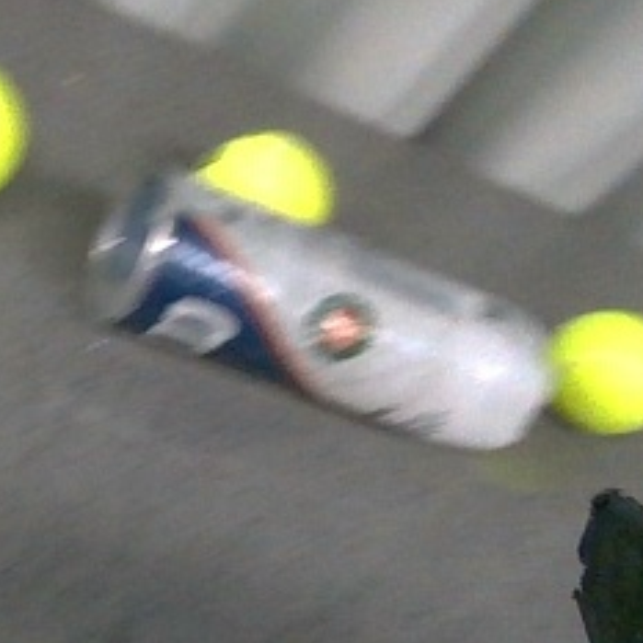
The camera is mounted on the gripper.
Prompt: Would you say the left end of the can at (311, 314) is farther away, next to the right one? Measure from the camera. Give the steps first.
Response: Ends: left (97, 232); right (546, 403)
Axis, right to left (right, down, forward): (-0.81, -0.32, -0.49)
Result: no

